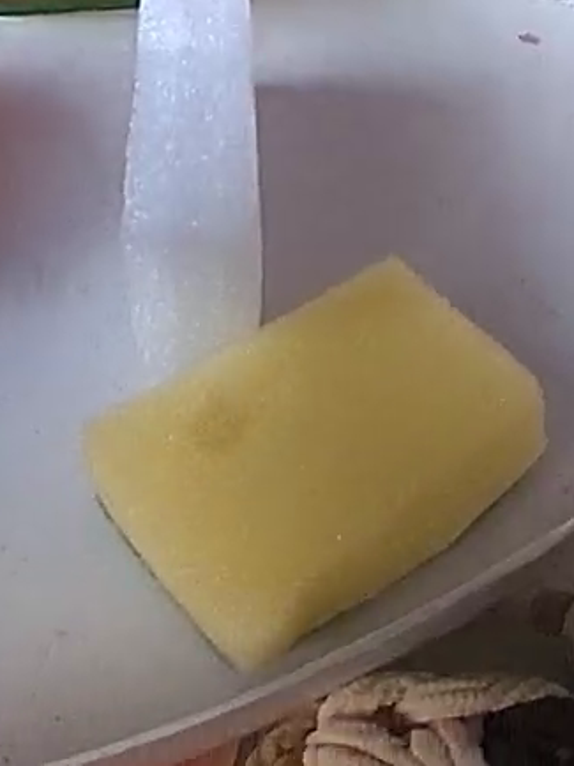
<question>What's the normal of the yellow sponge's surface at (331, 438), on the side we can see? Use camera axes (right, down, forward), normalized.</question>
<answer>(-0.02, -0.48, -0.88)</answer>
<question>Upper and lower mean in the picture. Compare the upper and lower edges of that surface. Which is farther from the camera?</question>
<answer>The upper edge.</answer>
